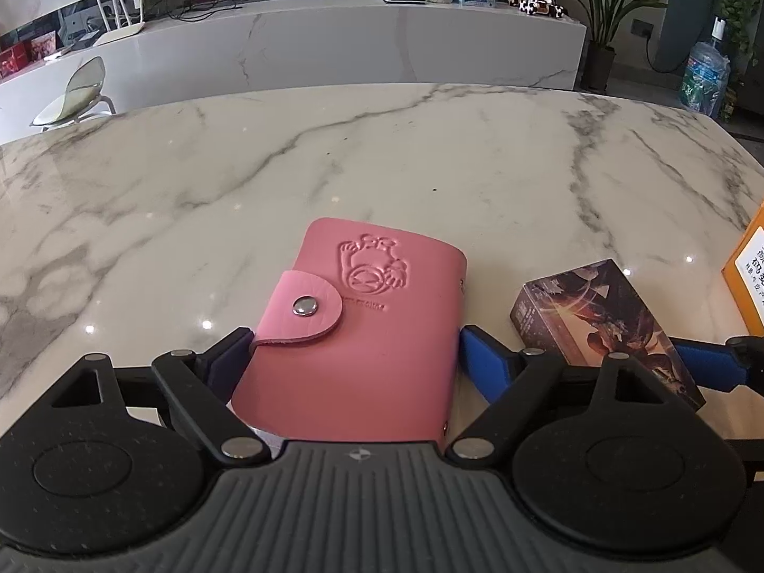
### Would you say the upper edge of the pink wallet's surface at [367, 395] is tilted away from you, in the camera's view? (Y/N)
Y

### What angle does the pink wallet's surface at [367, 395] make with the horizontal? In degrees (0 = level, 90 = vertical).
4 degrees

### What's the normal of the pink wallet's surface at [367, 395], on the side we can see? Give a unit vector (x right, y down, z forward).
[0.08, -0.68, -0.73]

